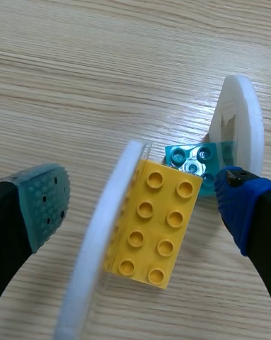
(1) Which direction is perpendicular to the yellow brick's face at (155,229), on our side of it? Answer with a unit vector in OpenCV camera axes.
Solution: x=-0.04, y=0.08, z=-1.00
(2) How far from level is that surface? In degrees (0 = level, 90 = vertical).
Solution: 19°
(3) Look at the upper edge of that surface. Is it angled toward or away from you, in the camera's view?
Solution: toward
